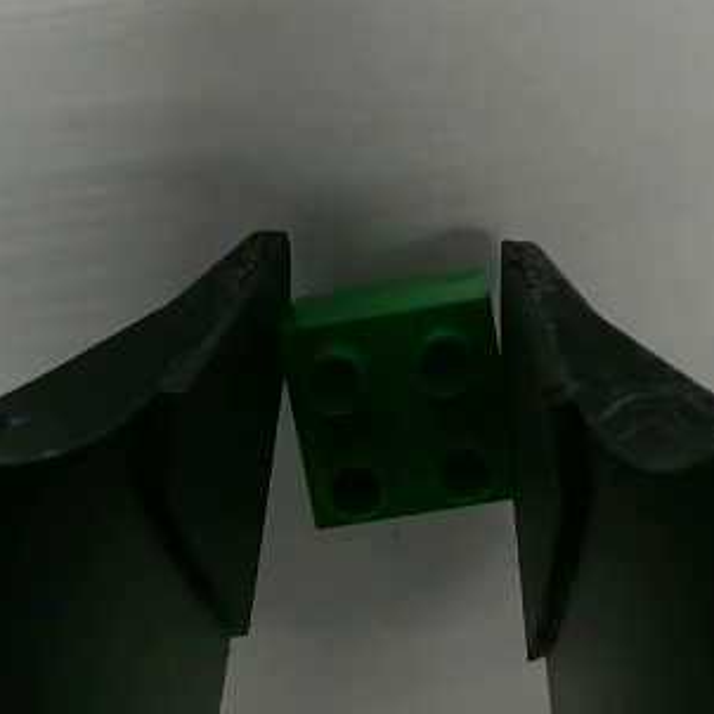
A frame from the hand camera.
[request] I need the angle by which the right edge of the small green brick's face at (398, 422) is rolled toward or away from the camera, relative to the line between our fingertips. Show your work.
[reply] Normal (right, down, forward): x=-0.03, y=0.35, z=-0.94
Line between the fingertips: x=1.00, y=0.01, z=-0.09
Result: 3° away
